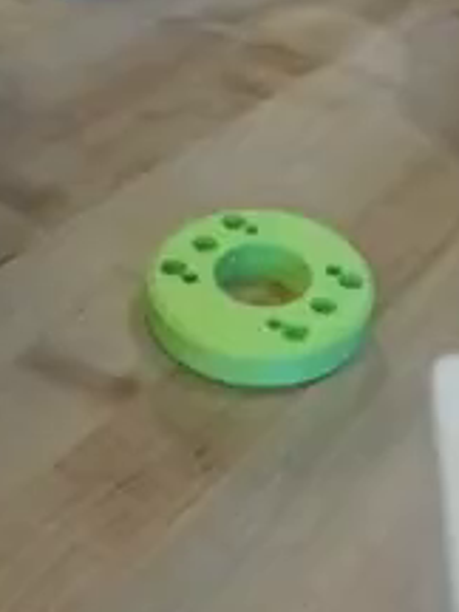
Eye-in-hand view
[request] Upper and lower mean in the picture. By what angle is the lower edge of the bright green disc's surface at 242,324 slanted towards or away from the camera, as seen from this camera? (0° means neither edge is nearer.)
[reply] 46° towards
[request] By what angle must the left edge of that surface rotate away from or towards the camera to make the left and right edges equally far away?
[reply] Turn it 5° away from the camera
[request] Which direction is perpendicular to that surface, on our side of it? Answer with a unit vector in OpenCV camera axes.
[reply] [0.05, -0.73, -0.68]
